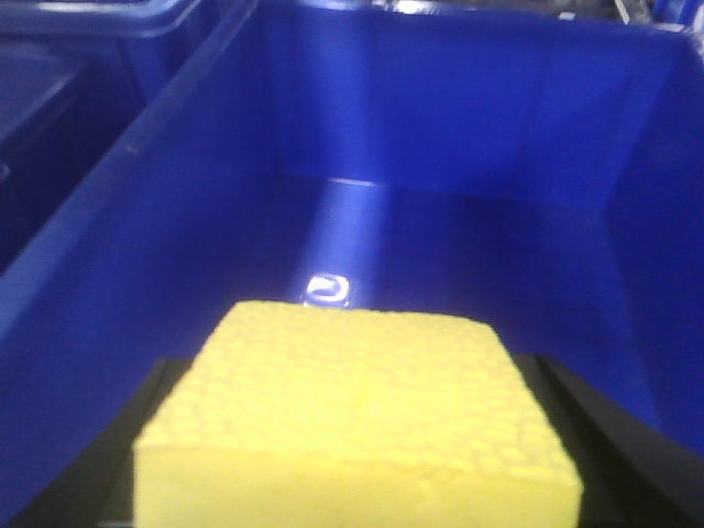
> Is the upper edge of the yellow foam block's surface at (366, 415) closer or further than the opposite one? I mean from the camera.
Further
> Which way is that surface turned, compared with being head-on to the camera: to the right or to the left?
Right
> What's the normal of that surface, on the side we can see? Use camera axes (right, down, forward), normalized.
[0.08, -0.93, -0.37]
